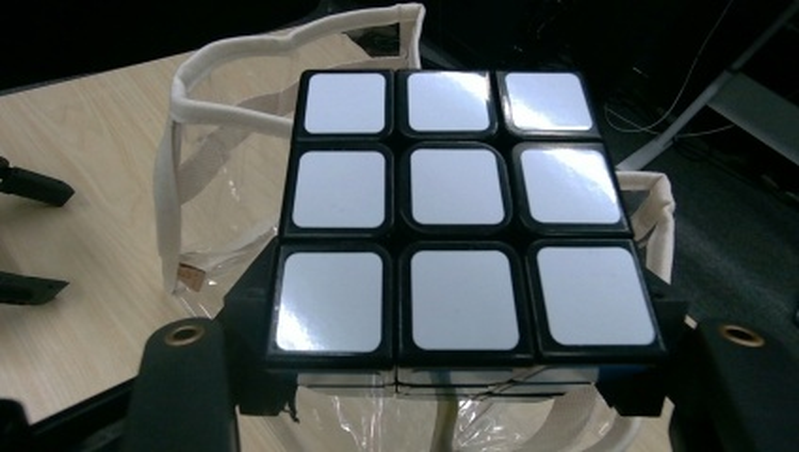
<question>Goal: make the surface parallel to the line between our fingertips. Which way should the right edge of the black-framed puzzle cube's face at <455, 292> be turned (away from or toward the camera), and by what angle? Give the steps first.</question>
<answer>Normal (right, down, forward): x=0.00, y=-0.46, z=-0.89
Line between the fingertips: x=1.00, y=0.01, z=0.01
Result: 0 deg.</answer>
